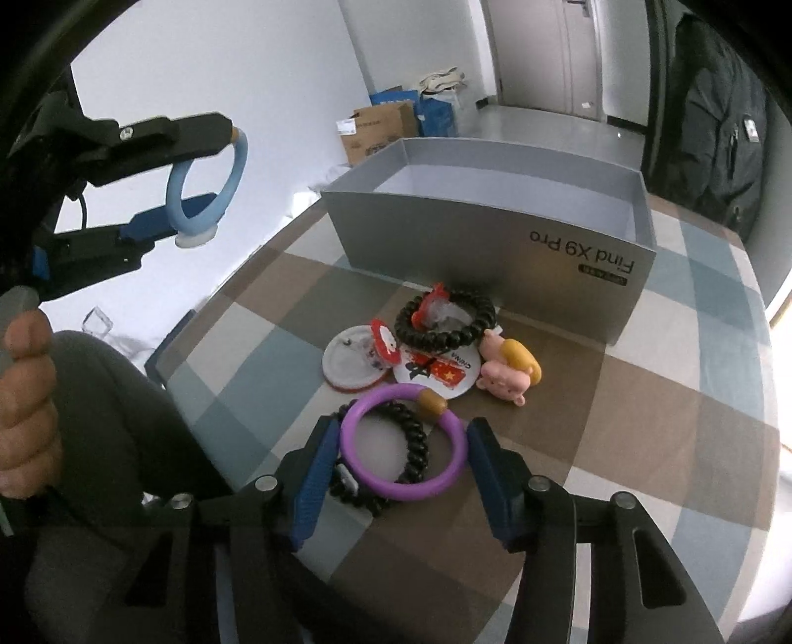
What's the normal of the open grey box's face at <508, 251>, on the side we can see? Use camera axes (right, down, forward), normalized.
x=-0.53, y=0.71, z=-0.46
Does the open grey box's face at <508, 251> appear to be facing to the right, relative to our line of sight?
nope
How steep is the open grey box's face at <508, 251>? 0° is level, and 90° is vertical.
90°
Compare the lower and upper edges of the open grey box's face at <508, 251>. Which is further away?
lower
